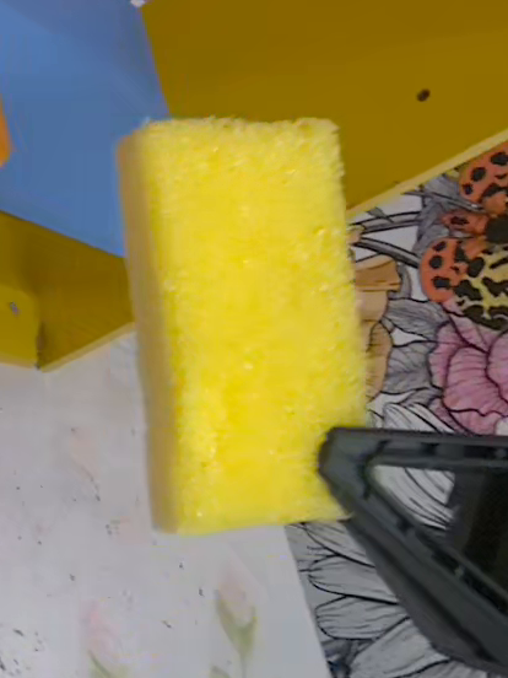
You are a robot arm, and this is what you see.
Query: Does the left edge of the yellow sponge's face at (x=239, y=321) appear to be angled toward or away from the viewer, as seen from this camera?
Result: Toward
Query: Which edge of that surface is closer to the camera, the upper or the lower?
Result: Lower
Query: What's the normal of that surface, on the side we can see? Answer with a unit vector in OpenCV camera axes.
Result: [0.59, -0.11, -0.80]
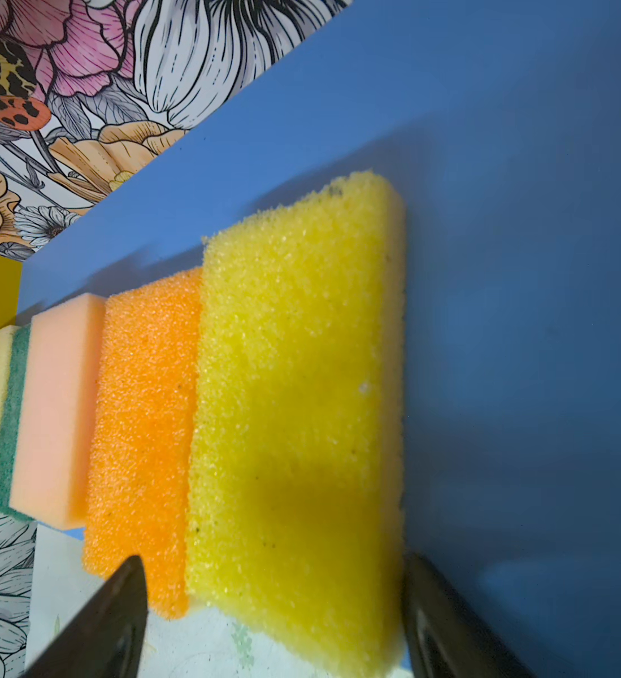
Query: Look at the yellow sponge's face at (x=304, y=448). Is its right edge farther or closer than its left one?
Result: Closer
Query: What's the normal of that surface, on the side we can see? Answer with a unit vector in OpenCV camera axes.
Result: [-0.57, -0.17, -0.80]
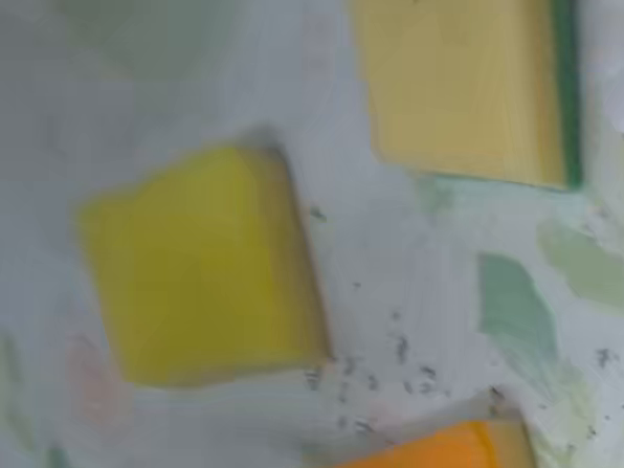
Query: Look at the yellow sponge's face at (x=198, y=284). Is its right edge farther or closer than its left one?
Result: Closer
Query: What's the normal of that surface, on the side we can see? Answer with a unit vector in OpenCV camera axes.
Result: [-0.85, -0.03, -0.53]
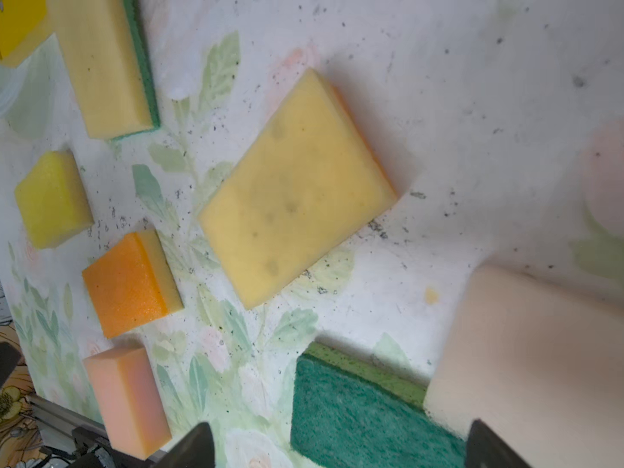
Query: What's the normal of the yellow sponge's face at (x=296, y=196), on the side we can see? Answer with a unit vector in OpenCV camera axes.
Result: [-0.55, 0.12, -0.82]
